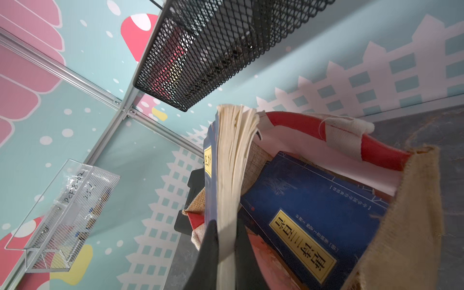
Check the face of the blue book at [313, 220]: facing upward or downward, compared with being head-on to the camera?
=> Up.
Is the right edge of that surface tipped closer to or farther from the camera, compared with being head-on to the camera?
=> Closer.
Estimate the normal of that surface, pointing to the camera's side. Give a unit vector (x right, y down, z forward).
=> [-0.59, -0.59, -0.55]
